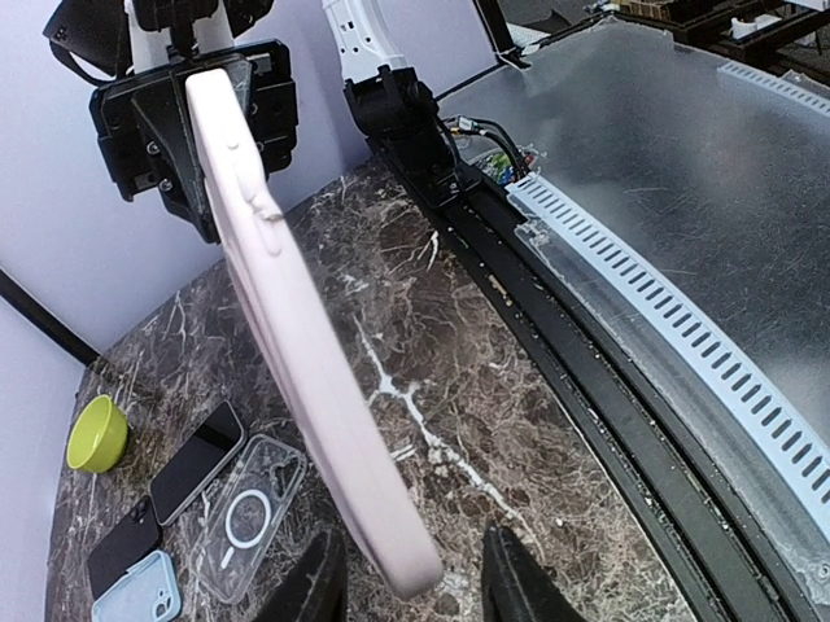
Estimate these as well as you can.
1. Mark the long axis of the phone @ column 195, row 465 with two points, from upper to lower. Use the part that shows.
column 241, row 415 and column 150, row 515
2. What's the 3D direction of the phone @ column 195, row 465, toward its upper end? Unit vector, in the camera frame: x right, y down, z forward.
(0.67, -0.71, 0.22)
